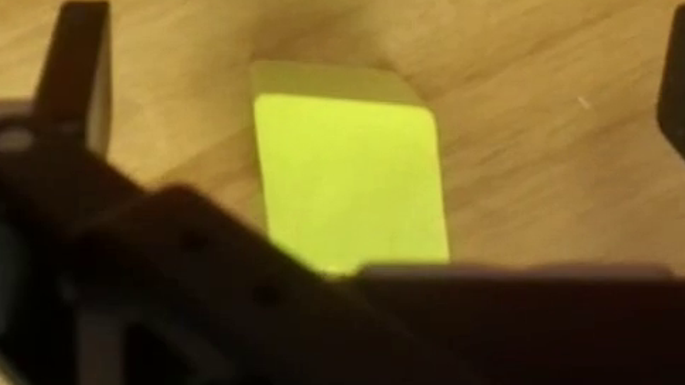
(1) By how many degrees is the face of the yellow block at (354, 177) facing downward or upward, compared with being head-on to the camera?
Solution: Down by 20°
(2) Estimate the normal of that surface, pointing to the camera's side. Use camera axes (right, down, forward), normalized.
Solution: (0.02, 0.36, -0.93)
